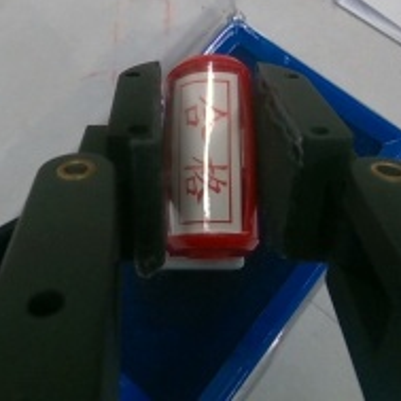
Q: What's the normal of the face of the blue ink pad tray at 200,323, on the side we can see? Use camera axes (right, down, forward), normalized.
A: (0.01, -0.21, -0.98)
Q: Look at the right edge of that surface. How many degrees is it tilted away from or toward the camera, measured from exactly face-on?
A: Away by 1 degree
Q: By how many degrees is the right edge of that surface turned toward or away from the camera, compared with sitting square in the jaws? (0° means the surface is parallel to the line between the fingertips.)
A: Toward by 2 degrees
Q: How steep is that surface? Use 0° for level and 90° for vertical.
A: 1 degree
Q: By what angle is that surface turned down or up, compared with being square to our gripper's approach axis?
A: Up by 36 degrees
